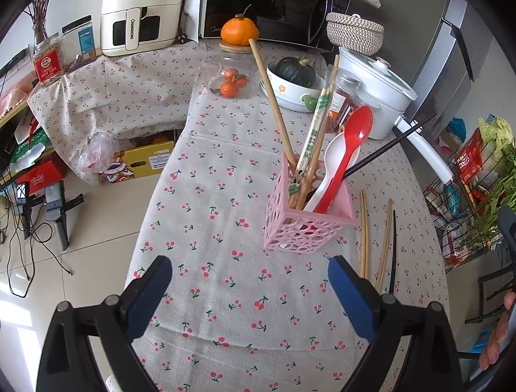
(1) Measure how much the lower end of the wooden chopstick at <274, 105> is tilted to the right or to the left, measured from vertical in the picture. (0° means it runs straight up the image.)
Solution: right by 18 degrees
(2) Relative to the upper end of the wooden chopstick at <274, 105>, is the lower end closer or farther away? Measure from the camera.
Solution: farther away
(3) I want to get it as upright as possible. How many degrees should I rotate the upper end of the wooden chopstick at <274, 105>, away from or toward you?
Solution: turn it toward me by 8 degrees
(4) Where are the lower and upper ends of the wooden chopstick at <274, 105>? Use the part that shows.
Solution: <295, 175> and <249, 38>
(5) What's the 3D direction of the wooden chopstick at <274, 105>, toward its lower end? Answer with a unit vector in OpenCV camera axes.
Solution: (0.31, 0.70, 0.64)
